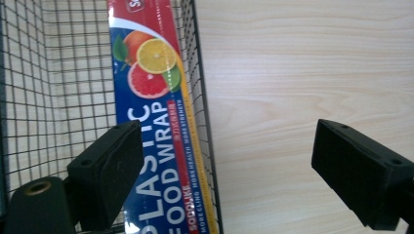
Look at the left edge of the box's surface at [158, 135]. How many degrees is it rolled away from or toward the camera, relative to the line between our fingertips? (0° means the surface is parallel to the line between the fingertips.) 6 deg toward
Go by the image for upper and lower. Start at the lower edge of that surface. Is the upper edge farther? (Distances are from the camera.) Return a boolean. true
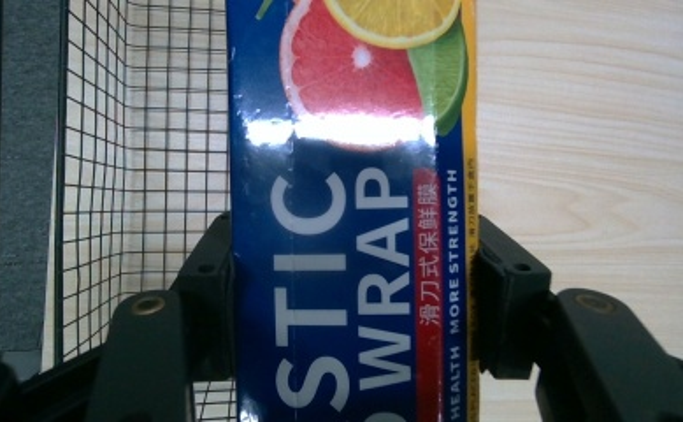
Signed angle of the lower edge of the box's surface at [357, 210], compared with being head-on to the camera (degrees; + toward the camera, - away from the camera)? 0
